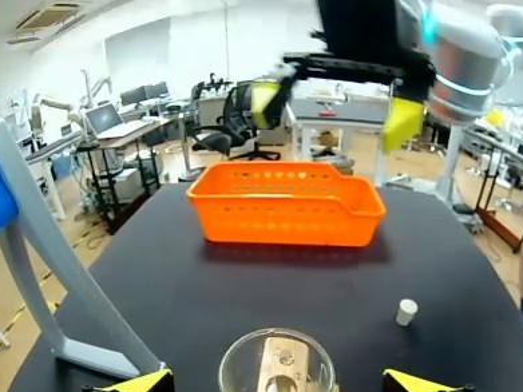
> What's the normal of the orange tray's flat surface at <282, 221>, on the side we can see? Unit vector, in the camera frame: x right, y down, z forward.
(-0.13, 0.56, -0.82)
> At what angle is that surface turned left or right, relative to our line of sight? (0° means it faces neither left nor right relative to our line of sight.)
6 deg left
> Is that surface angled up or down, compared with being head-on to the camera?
down
